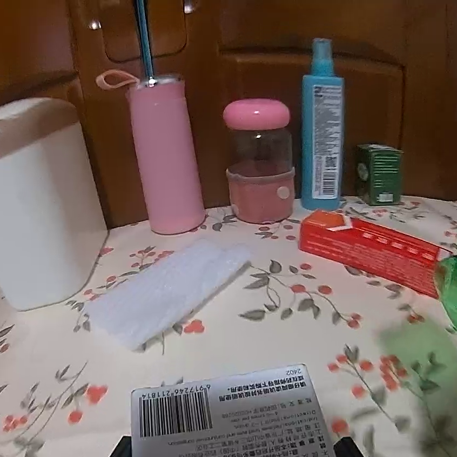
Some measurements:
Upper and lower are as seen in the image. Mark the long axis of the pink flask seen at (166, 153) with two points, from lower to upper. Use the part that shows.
(179, 232) and (156, 76)

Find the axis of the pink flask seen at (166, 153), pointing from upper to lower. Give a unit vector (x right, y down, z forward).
(0.07, 0.91, 0.42)

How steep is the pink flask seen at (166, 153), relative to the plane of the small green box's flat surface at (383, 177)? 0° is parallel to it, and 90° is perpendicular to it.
3°

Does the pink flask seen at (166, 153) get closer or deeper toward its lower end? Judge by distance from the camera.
Deeper

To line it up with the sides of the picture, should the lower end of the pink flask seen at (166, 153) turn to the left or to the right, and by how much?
Turn it 8° left

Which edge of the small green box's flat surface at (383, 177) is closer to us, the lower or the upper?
Upper

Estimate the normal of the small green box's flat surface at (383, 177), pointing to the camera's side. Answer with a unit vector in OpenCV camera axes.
(0.02, 0.37, -0.93)

